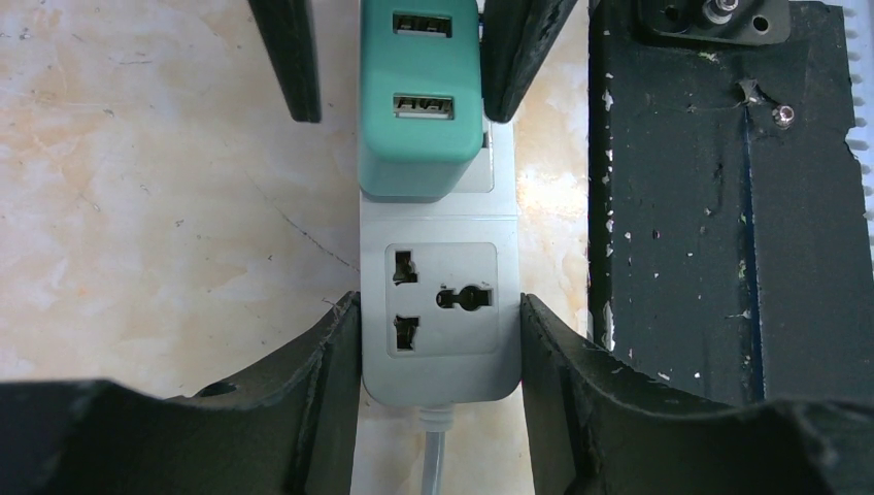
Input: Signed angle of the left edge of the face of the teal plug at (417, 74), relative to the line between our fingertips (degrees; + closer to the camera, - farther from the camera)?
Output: 9
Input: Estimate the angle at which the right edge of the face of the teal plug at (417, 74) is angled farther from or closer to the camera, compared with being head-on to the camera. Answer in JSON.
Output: {"direction": "farther", "degrees": 7}
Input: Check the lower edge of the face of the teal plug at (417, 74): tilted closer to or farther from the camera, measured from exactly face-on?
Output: Closer.
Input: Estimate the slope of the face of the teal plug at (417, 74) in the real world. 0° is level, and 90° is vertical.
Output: 5°.
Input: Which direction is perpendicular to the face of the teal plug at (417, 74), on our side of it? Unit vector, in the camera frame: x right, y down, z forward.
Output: x=0.15, y=-0.10, z=-0.98
